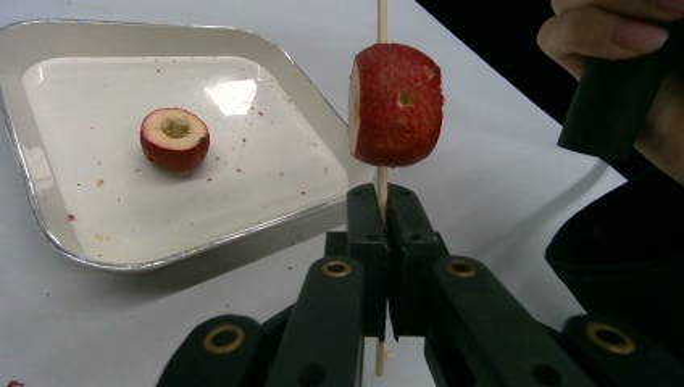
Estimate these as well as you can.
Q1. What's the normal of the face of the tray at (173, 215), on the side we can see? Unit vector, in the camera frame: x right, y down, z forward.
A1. (0.37, -0.61, -0.70)

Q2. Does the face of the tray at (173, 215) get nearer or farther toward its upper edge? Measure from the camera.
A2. Farther

